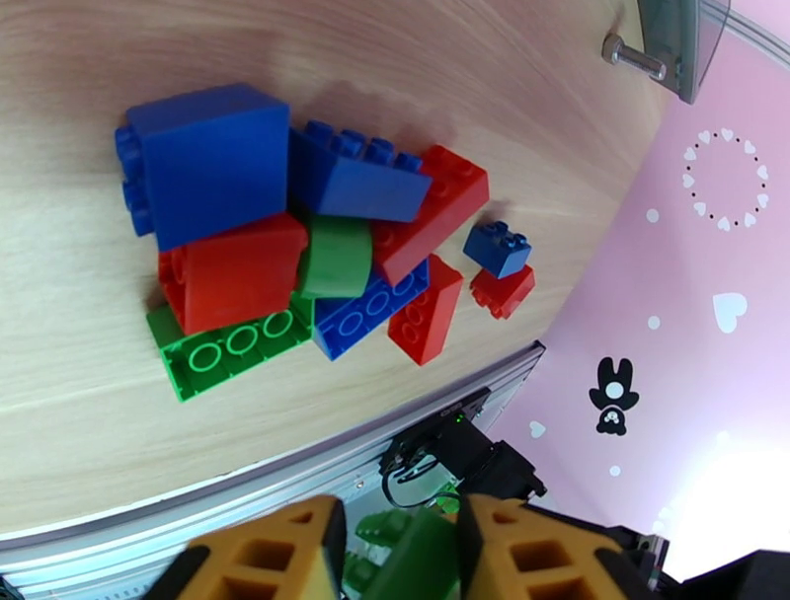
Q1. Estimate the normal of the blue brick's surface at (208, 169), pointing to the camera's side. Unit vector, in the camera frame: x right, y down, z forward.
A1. [0.66, 0.56, -0.50]

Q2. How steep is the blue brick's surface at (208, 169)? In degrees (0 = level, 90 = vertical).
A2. 1 deg.

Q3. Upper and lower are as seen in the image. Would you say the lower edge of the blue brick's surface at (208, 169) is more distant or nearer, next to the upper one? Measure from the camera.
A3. More distant.

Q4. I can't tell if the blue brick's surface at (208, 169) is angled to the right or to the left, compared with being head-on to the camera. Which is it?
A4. Right.

